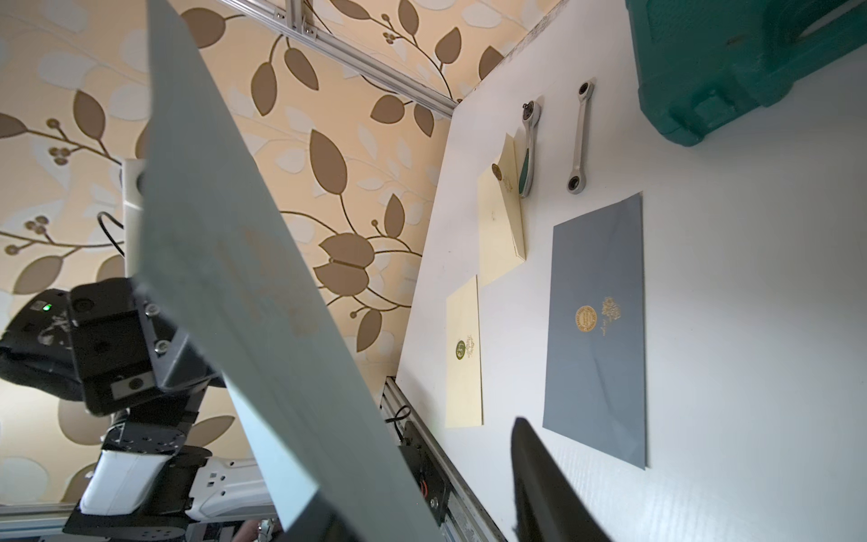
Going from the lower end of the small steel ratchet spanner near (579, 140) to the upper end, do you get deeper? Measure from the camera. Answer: yes
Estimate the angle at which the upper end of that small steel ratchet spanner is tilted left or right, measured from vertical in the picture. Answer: right by 5 deg
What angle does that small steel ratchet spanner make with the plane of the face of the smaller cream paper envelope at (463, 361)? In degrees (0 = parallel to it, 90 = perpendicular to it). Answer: 0 deg
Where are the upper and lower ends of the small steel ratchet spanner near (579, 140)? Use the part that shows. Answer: (585, 81) and (575, 194)
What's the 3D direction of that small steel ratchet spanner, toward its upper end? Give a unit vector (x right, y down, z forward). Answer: x=0.17, y=-0.97, z=0.17
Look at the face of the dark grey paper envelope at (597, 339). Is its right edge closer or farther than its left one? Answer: closer
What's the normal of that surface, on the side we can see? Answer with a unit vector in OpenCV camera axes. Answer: x=-0.90, y=-0.22, z=-0.37
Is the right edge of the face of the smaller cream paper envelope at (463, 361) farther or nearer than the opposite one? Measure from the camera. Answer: nearer
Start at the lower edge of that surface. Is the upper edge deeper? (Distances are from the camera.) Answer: yes
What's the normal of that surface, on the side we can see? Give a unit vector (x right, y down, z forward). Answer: x=-0.90, y=-0.22, z=-0.37
